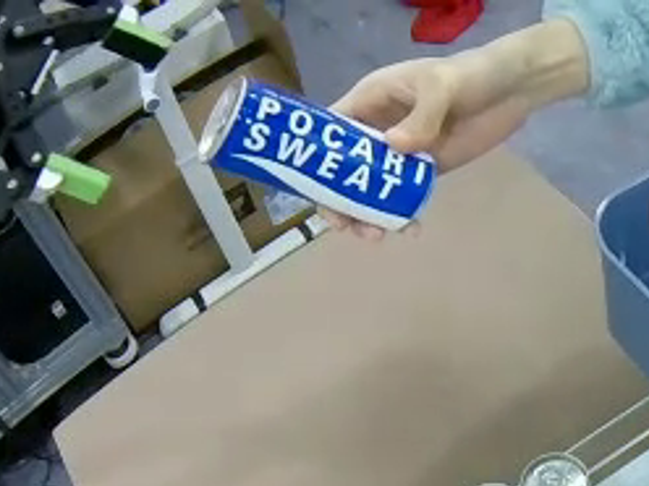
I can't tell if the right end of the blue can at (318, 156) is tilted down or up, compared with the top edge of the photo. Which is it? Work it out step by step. Ends: right (423, 205); left (213, 110)
Result: Down
